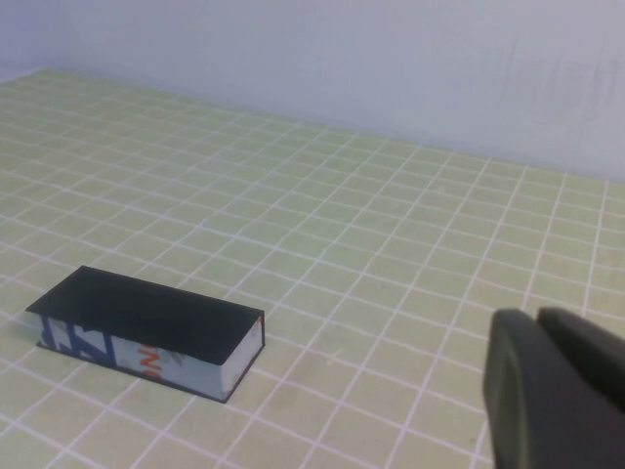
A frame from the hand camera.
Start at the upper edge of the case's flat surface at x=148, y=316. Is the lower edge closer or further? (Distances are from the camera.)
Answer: closer
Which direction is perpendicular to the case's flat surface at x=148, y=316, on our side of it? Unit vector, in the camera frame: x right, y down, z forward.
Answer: (-0.02, -0.84, -0.55)
